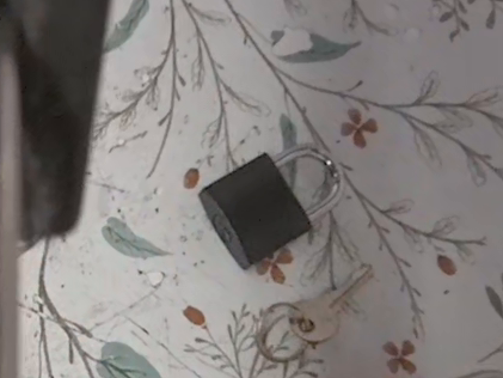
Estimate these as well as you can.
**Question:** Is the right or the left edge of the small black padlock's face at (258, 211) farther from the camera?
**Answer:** Right

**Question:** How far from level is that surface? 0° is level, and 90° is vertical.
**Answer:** 2 degrees

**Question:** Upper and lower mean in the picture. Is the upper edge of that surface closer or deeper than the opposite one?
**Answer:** Deeper

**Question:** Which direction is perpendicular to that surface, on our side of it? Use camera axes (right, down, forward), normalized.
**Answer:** [0.31, -0.35, -0.88]

